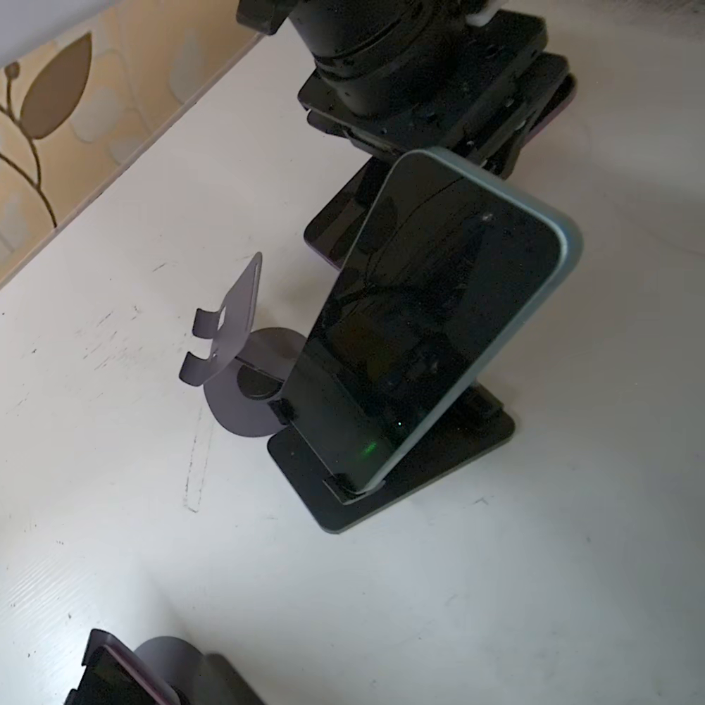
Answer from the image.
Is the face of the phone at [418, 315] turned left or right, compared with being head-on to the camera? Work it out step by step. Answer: Normal (right, down, forward): [-0.68, 0.20, -0.70]
Result: Left.
